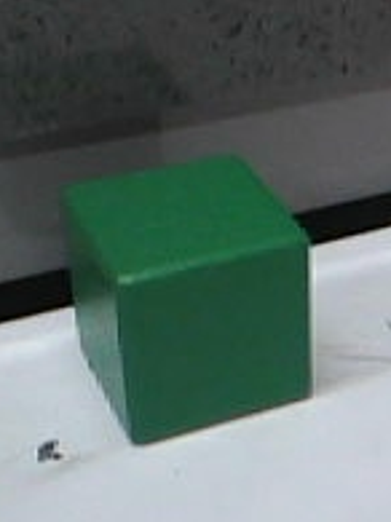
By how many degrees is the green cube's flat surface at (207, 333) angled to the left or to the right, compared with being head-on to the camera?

right by 22 deg

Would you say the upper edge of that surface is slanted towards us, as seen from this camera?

yes

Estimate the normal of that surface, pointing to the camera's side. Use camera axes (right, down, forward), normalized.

(0.32, 0.47, -0.83)

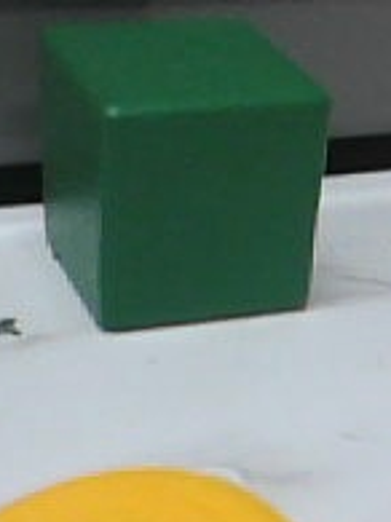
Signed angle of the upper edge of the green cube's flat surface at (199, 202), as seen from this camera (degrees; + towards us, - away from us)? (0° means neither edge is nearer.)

25

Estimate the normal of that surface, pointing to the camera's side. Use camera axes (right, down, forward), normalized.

(0.30, 0.44, -0.85)

